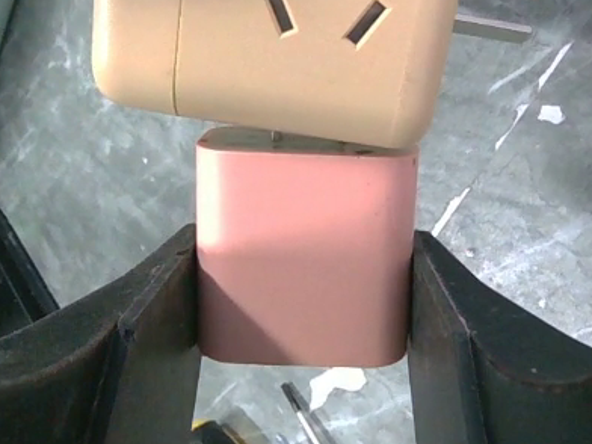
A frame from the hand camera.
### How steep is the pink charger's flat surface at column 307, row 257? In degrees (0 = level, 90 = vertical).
37 degrees

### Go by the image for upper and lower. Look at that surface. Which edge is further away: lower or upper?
Lower

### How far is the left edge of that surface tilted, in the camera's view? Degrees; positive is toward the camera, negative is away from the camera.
-4

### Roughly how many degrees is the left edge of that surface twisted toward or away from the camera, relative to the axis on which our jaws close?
1 degree away

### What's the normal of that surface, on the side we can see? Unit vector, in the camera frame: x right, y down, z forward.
[-0.08, 0.24, -0.97]

